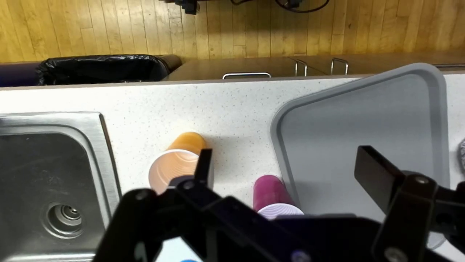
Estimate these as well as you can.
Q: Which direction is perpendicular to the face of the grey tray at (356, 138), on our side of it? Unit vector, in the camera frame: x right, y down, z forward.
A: x=0.01, y=0.35, z=-0.94
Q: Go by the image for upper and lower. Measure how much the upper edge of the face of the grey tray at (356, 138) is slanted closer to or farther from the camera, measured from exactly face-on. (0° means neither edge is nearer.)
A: 24 degrees closer
